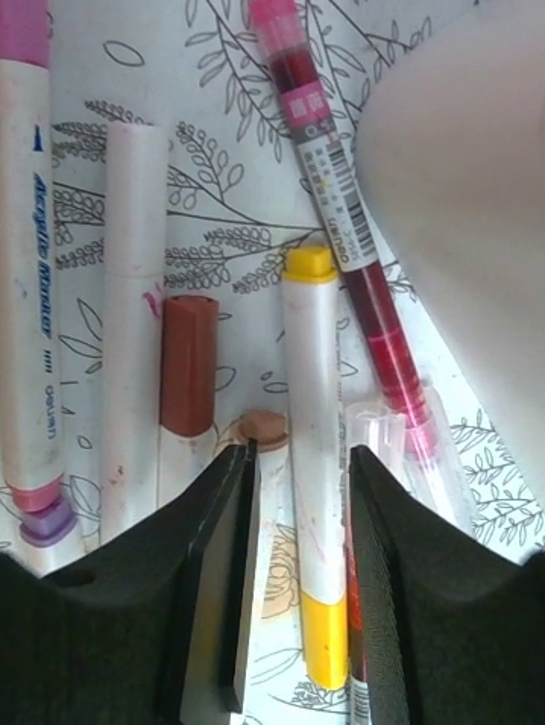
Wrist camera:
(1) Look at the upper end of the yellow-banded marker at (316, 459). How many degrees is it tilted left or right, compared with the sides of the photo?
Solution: left by 2°
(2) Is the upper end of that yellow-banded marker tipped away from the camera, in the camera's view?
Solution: no
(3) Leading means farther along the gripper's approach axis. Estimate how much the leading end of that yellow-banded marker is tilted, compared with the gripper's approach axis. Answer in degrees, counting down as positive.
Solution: -60
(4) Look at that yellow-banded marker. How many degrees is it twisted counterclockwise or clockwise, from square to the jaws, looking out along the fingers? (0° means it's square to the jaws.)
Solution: counterclockwise by 3°
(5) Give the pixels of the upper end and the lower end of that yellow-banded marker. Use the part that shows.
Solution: (307, 248) and (326, 689)
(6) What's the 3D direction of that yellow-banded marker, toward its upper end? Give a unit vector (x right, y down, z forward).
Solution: [-0.06, -0.94, -0.33]
